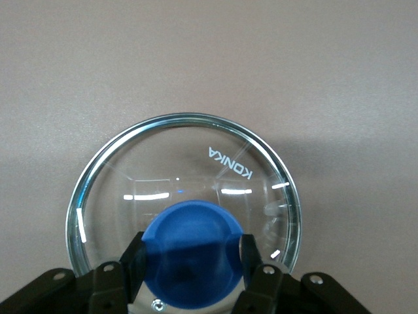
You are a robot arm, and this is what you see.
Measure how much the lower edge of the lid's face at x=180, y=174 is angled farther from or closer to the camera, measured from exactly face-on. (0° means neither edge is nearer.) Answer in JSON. {"direction": "farther", "degrees": 5}
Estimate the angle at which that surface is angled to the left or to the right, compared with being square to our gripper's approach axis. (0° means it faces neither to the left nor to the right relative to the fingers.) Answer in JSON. {"direction": "right", "degrees": 4}
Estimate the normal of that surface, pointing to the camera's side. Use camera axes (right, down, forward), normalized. [0.05, 0.02, -1.00]
